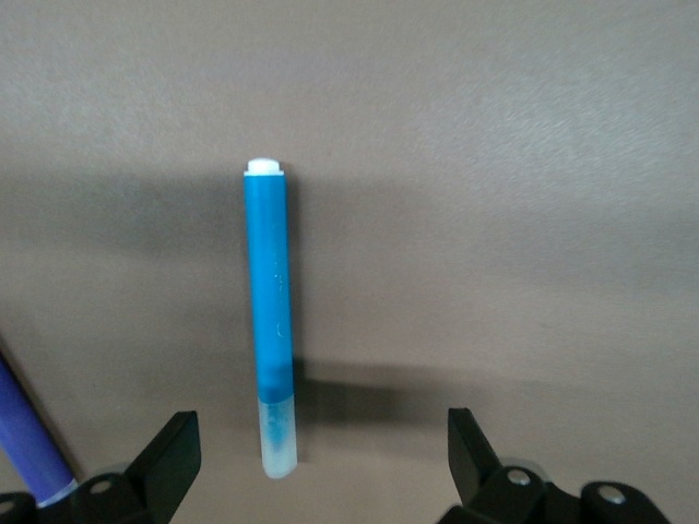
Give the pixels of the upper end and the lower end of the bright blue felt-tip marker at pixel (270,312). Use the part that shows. (261,158) and (280,477)
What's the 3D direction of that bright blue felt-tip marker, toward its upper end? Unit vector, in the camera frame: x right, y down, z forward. (-0.02, -0.98, -0.20)
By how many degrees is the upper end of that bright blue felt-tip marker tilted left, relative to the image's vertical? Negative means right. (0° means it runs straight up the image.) 3
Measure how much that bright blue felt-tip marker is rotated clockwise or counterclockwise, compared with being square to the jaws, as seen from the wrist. 0 degrees.
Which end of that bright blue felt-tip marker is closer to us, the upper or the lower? The upper end.
